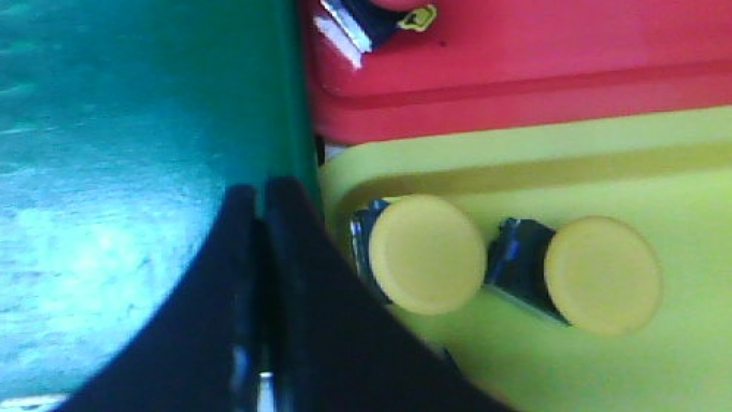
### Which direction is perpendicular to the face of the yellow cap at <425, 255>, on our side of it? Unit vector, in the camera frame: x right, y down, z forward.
[0.15, -0.05, -0.99]

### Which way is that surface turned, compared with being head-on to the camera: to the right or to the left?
Right

